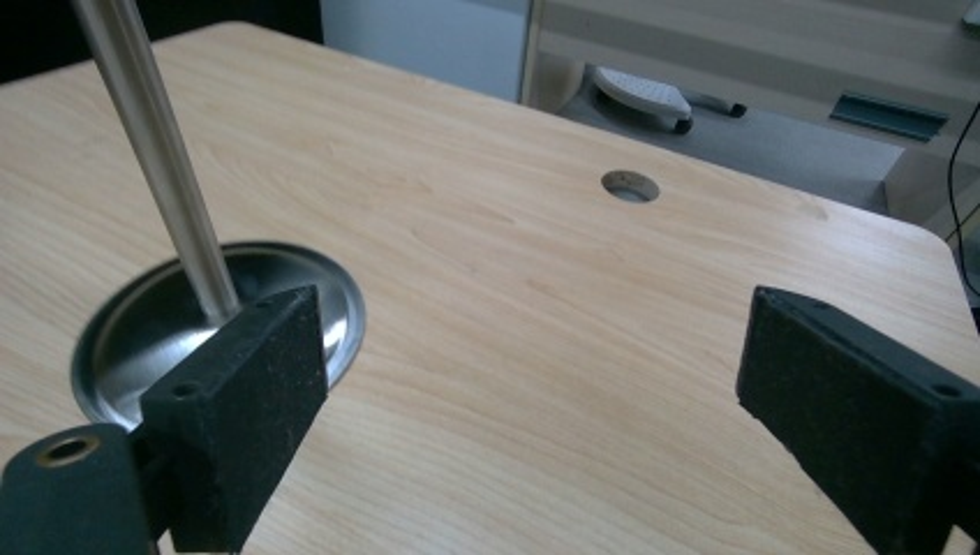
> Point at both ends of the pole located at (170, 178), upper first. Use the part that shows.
(100, 0) and (227, 324)
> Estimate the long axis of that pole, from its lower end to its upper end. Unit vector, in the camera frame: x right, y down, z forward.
x=0.07, y=-0.75, z=-0.66
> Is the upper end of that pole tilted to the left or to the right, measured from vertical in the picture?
Left
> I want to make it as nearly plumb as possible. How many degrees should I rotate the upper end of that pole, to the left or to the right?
0 degrees
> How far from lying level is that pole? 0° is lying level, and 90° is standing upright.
88 degrees
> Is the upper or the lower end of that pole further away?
Lower
